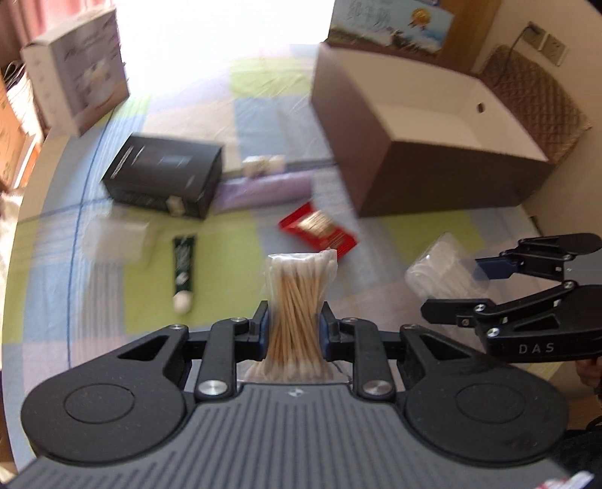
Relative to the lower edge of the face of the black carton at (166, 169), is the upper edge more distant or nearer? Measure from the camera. more distant
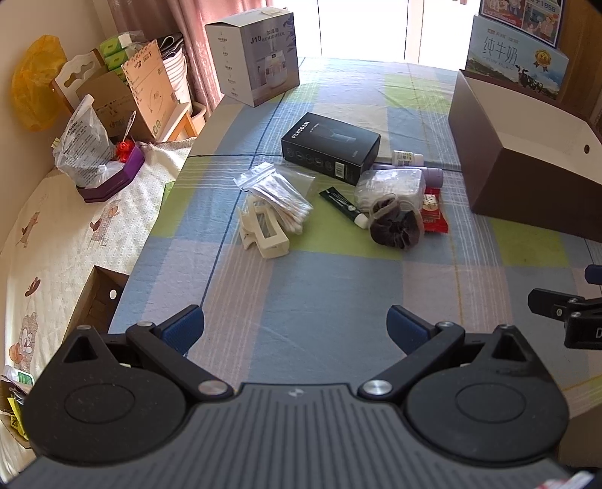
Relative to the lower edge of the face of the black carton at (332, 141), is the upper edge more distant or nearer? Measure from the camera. more distant
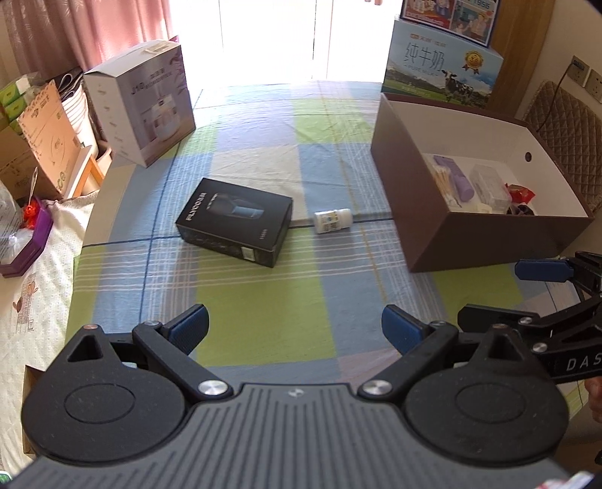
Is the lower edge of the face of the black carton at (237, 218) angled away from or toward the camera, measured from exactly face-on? toward
